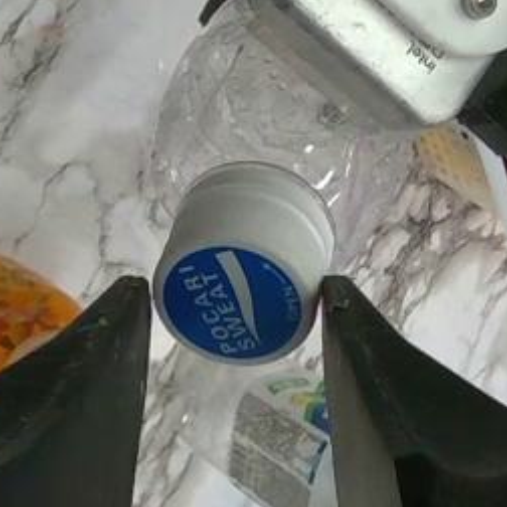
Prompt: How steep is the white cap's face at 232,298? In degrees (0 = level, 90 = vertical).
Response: 49°.

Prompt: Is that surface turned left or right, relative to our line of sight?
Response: Left.

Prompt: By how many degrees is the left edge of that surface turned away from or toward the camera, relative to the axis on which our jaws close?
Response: 10° away.

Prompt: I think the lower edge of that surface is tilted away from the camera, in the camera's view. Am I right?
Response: Yes.

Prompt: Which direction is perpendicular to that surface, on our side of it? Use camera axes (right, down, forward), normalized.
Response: x=-0.18, y=0.55, z=-0.81

